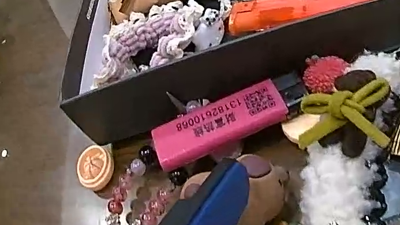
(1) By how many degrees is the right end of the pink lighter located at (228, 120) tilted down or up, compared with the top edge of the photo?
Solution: Up by 24 degrees
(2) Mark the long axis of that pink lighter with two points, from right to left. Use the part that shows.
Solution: (303, 86) and (155, 154)
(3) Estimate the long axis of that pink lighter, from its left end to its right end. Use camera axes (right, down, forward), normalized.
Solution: x=0.92, y=-0.40, z=-0.05
